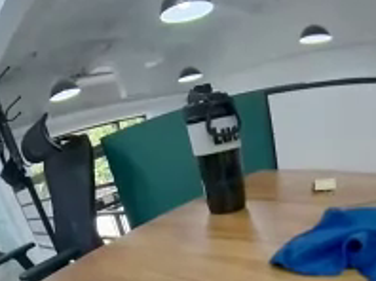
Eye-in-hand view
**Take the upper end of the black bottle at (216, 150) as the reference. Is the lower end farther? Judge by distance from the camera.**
Yep

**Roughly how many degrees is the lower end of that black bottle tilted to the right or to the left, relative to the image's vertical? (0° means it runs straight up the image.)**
10 degrees to the right

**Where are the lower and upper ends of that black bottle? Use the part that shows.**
(226, 213) and (203, 84)

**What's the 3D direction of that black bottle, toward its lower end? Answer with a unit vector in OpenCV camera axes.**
(0.22, 0.97, 0.14)

